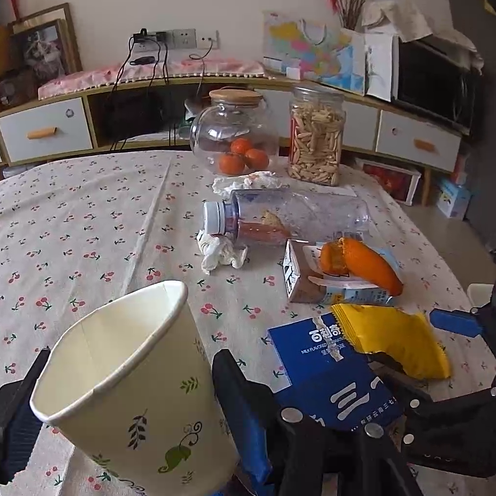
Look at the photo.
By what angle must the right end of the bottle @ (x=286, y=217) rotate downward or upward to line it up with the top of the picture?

0°.

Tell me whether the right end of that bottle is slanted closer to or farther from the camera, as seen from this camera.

Farther from the camera.

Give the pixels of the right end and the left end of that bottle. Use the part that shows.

(x=369, y=219) and (x=203, y=218)

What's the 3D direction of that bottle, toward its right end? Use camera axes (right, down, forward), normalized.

x=0.98, y=-0.04, z=0.19

